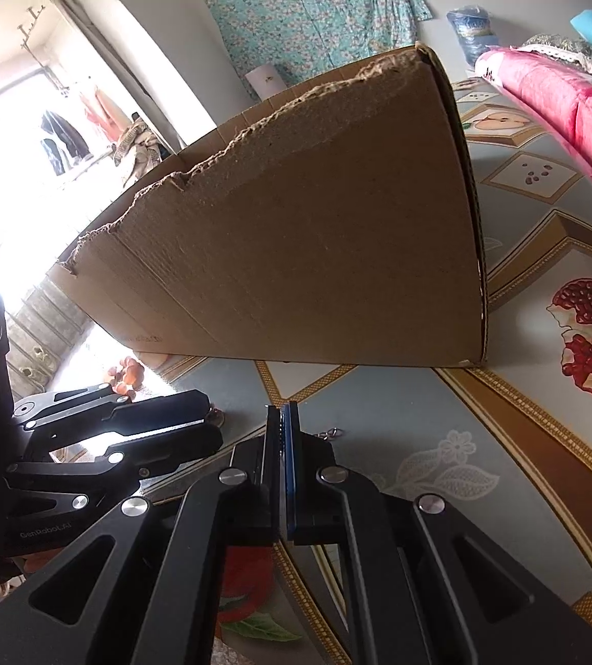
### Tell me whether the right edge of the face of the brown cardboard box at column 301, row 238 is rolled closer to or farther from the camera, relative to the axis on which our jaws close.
closer

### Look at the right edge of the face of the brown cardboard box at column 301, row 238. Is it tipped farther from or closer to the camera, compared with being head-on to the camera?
closer

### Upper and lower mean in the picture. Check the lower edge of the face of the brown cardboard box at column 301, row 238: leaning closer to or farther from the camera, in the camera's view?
farther

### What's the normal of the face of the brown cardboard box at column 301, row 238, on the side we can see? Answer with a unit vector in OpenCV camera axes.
(-0.33, 0.80, -0.51)

